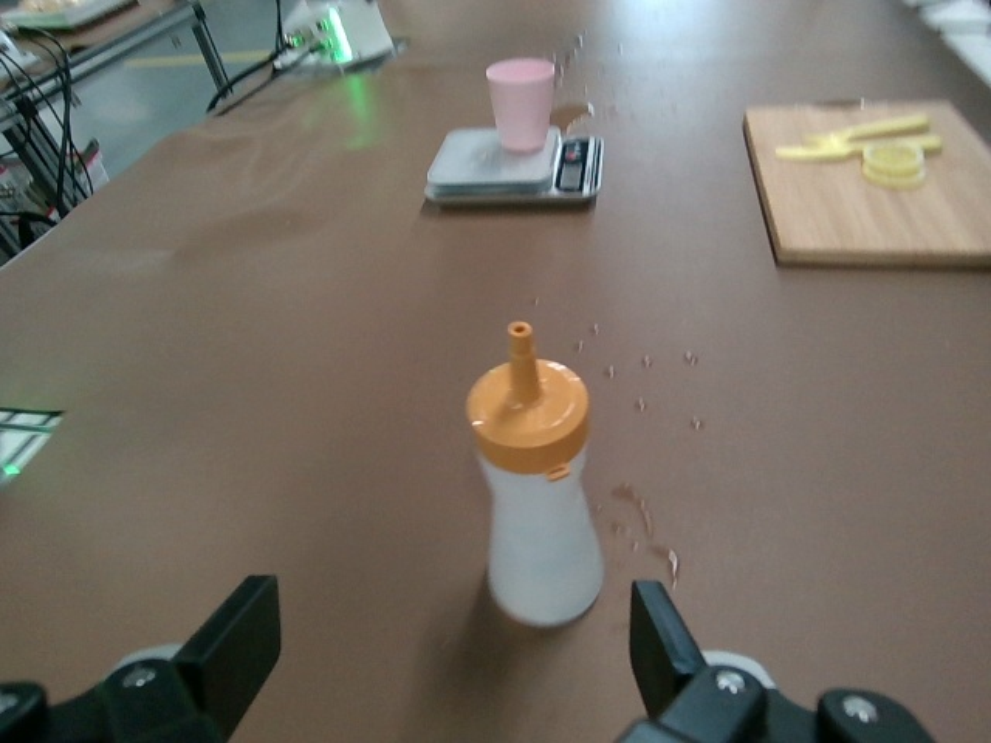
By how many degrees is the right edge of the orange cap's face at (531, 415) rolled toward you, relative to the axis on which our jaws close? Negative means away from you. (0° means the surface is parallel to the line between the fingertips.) 3
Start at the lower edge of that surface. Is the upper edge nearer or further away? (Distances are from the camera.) further away
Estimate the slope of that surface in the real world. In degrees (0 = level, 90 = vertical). 13 degrees
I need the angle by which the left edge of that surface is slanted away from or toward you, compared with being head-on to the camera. 1 degree away
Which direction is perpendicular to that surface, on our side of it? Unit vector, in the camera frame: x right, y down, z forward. x=-0.06, y=-0.54, z=-0.84
